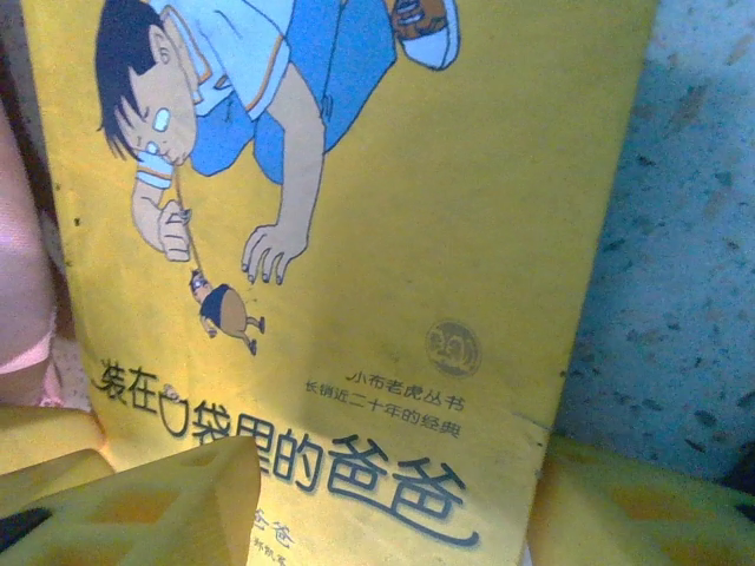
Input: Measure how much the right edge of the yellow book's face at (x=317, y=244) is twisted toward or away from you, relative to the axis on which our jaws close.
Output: 27 degrees toward me
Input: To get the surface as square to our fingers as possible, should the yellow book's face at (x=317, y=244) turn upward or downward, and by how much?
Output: Turn it 12 degrees downward
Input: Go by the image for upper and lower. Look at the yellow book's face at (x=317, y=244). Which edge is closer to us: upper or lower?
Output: The upper edge
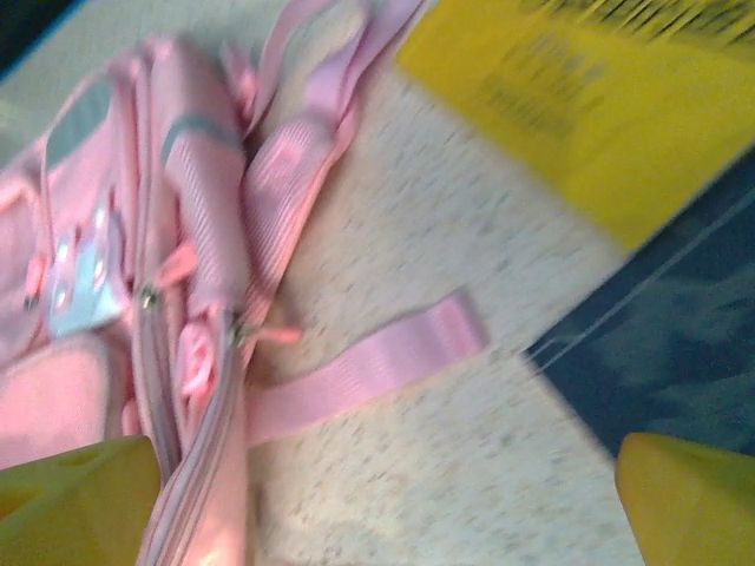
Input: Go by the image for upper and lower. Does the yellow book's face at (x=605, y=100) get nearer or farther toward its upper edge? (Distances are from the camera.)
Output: Farther
